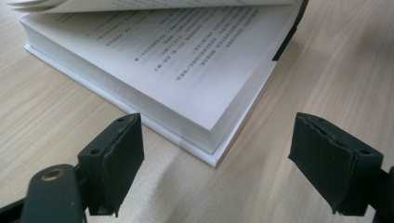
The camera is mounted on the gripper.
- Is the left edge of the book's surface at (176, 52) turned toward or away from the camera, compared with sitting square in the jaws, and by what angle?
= 1° away.
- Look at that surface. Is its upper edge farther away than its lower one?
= Yes.
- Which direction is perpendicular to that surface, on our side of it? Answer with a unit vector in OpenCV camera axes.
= x=-0.02, y=-0.50, z=-0.87
